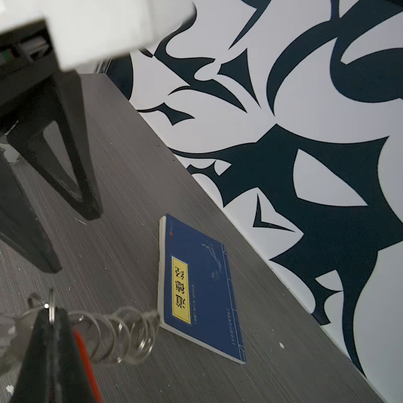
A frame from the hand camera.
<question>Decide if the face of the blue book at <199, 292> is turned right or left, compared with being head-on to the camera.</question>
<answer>right</answer>
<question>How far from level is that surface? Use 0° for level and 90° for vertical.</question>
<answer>4 deg</answer>
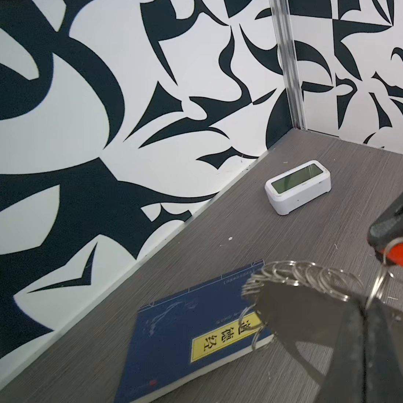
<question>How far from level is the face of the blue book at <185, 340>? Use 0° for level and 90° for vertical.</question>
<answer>4 deg</answer>
